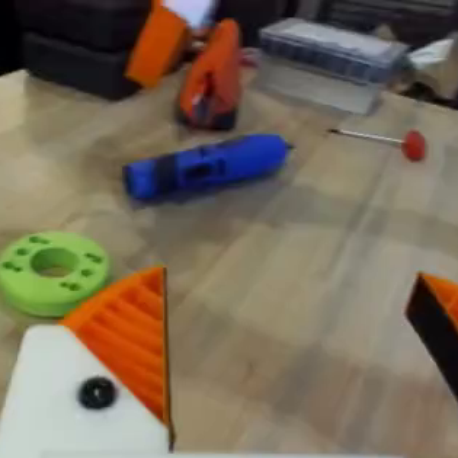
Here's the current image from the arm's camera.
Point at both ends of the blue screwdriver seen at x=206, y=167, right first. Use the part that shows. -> x=291, y=148 and x=125, y=186
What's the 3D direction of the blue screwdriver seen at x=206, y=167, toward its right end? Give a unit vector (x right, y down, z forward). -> [0.81, -0.23, 0.53]
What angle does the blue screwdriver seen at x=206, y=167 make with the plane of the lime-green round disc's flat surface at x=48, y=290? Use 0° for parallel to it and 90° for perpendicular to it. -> 1 deg
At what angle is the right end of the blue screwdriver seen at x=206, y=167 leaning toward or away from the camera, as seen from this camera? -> Away by 32 deg
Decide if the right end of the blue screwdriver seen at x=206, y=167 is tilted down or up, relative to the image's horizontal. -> Up
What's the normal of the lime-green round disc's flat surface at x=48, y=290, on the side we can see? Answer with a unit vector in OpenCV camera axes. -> [0.16, -0.82, -0.55]
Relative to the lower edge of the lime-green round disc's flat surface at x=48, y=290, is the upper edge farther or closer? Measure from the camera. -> Farther
